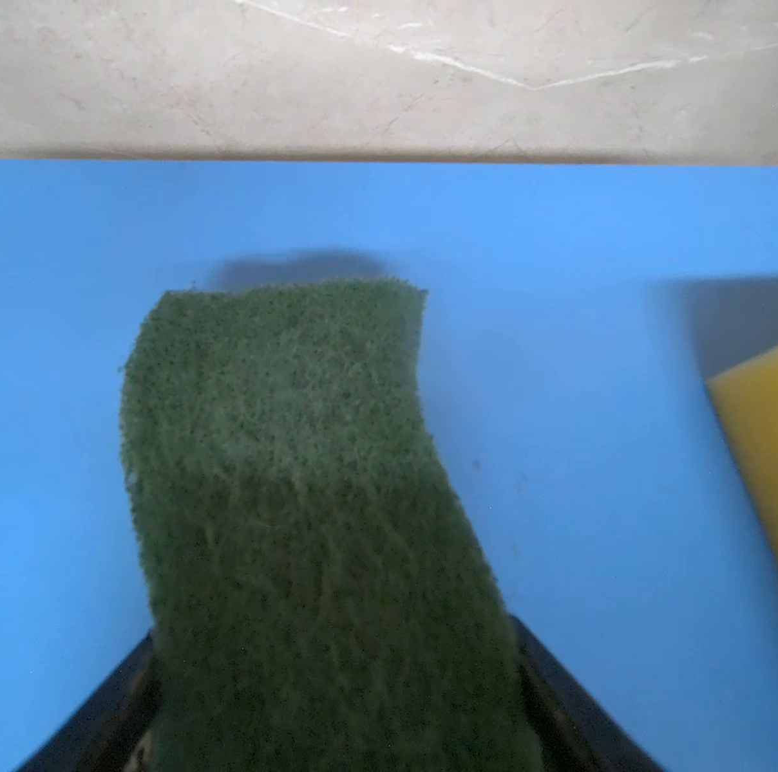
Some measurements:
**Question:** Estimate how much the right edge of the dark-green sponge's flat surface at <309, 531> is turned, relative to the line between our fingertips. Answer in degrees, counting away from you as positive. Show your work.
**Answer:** Normal (right, down, forward): x=0.12, y=-0.36, z=-0.93
Line between the fingertips: x=0.99, y=0.00, z=0.12
Result: 1

